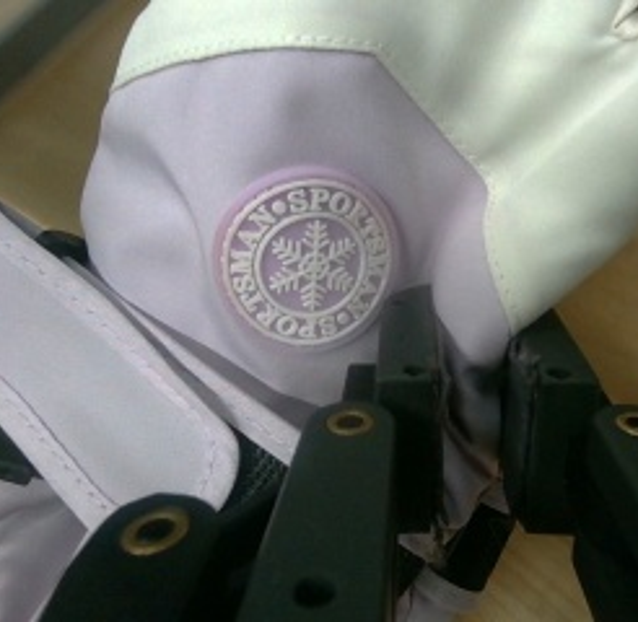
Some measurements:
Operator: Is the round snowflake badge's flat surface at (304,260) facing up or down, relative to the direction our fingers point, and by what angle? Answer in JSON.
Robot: {"direction": "down", "degrees": 1}
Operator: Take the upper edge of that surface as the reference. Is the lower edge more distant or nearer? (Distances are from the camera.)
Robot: More distant
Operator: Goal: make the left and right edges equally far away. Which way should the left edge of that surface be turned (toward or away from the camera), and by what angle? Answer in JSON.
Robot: {"turn": "away", "degrees": 2}
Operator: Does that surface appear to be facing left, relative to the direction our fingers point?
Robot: No
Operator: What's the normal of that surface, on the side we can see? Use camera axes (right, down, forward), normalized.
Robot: x=0.06, y=0.33, z=-0.94
